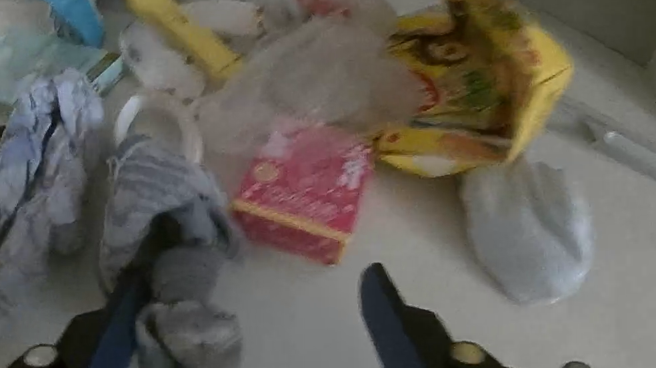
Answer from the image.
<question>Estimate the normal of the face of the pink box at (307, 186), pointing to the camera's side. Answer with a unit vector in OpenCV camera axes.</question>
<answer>(0.12, -0.61, -0.79)</answer>
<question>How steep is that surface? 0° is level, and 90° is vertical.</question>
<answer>3°</answer>
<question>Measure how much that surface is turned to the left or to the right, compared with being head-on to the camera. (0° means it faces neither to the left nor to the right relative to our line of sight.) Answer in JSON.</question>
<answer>{"direction": "right", "degrees": 6}</answer>
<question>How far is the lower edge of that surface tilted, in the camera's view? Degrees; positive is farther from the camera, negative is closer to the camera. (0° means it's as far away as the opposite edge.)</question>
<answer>-37</answer>
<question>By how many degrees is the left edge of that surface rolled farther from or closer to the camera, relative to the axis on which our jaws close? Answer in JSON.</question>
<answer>{"direction": "farther", "degrees": 2}</answer>
